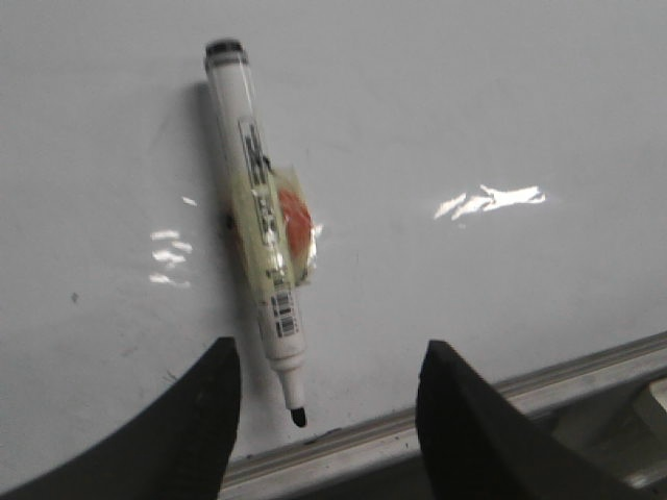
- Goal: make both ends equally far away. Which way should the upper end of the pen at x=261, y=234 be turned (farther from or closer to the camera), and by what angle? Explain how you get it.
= Ends: upper x=221, y=39; lower x=300, y=427
Axis, lower to upper (right, down, forward): x=-0.20, y=-0.98, z=-0.05
Result: 0 deg.
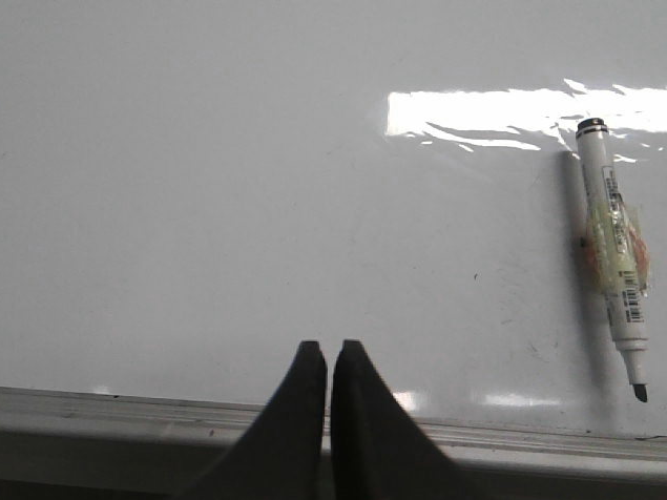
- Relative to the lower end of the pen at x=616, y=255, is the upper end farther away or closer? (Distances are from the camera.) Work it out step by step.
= Ends: upper x=591, y=118; lower x=642, y=401
Axis, lower to upper (right, down, forward): x=-0.01, y=-0.96, z=0.26
Result: Farther away.
